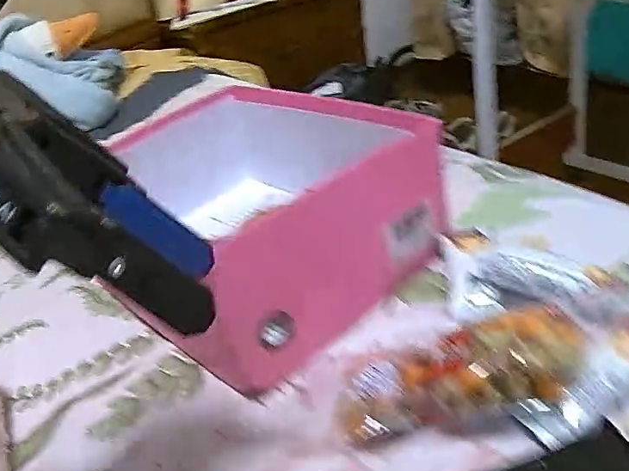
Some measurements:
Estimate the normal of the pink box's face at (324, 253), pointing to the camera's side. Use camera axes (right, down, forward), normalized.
x=0.62, y=0.26, z=-0.74
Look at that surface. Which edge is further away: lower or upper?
The lower edge.
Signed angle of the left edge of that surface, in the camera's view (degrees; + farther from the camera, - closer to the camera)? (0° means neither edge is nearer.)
-41
